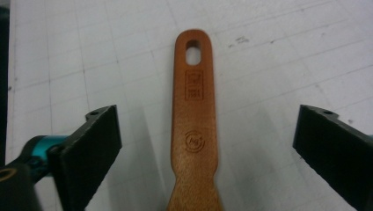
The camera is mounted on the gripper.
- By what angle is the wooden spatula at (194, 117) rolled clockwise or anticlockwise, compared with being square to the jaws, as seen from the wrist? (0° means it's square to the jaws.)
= Clockwise by 1°
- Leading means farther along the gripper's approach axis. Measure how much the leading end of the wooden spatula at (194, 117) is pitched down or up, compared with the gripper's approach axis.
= Up by 49°
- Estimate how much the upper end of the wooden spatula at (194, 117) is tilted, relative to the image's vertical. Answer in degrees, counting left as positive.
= 0
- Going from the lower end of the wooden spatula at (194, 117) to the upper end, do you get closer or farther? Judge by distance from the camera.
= Farther
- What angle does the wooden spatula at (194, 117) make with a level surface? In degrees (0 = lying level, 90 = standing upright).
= 2°
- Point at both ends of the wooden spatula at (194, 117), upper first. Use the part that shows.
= (193, 30) and (195, 210)
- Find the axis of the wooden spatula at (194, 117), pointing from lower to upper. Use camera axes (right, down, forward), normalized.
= x=0.01, y=-0.92, z=0.40
